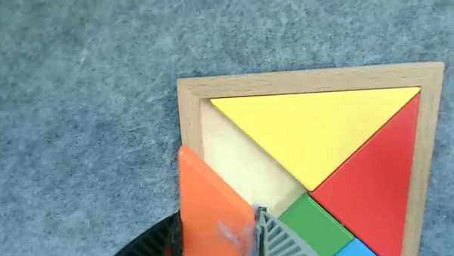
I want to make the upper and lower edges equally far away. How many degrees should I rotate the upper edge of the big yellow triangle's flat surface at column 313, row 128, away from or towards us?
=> Turn it away from us by 11 deg.
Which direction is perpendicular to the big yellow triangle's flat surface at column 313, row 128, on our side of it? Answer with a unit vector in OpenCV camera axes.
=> x=0.01, y=0.18, z=-0.98
